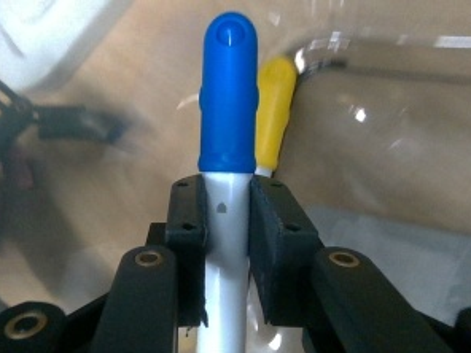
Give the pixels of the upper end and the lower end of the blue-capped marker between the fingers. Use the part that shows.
column 232, row 13 and column 230, row 172
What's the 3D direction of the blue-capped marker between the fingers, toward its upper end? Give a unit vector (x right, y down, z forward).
[0.02, -1.00, -0.07]
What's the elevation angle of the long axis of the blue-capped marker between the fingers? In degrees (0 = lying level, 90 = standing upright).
6 deg
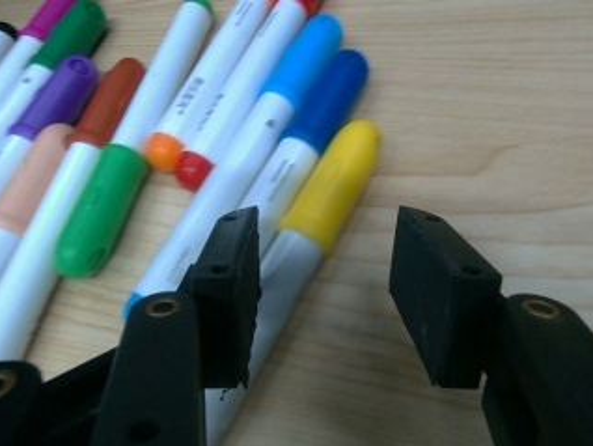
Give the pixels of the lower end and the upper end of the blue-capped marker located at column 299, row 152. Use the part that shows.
column 245, row 245 and column 357, row 52
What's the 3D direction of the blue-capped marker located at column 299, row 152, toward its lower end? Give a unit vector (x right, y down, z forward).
[-0.44, 0.82, -0.38]
